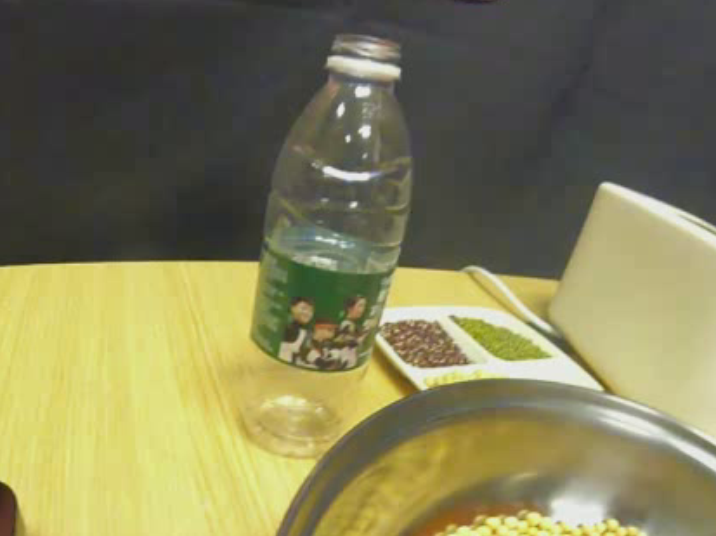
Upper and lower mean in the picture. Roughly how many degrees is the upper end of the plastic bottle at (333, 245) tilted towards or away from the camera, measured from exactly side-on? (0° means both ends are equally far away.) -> towards the camera by 14°
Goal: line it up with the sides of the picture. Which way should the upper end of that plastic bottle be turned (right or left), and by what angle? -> turn it left by 11°
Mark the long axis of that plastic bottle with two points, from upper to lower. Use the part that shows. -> (368, 37) and (288, 454)
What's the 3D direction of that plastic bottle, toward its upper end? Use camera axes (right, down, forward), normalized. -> (0.19, -0.95, -0.23)
